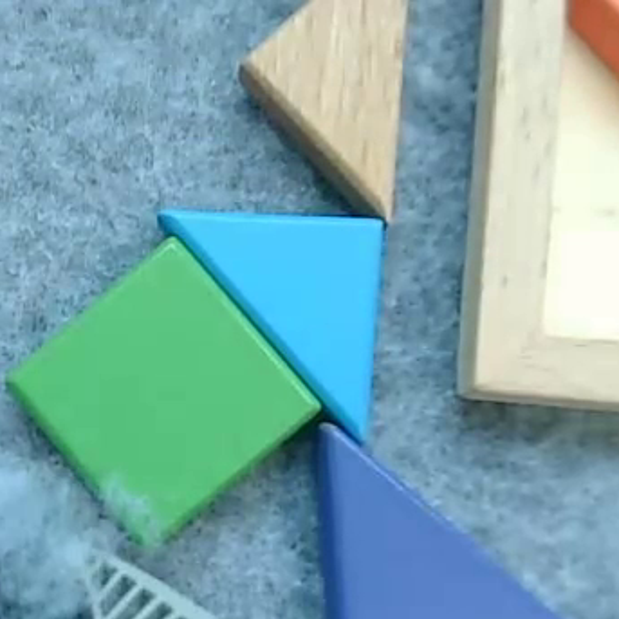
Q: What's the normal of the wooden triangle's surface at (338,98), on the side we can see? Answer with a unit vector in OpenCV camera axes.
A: (0.12, -0.16, -0.98)
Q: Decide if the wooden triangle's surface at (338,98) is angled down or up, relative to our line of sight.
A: up
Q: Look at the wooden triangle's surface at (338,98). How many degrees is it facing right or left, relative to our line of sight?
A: 8° right
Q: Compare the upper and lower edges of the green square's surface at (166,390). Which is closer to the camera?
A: the lower edge
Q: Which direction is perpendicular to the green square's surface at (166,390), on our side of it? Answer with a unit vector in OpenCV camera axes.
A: (0.17, -0.23, -0.96)
